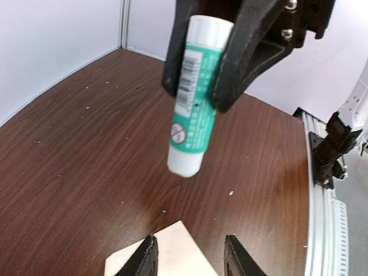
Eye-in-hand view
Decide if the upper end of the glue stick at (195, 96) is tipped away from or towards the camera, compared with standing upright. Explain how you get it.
Ends: upper (208, 16); lower (182, 176)
Axis, lower to upper (right, down, forward): (0.13, -0.88, -0.46)
Up: (0.18, -0.67, -0.72)
Result: Away from the camera

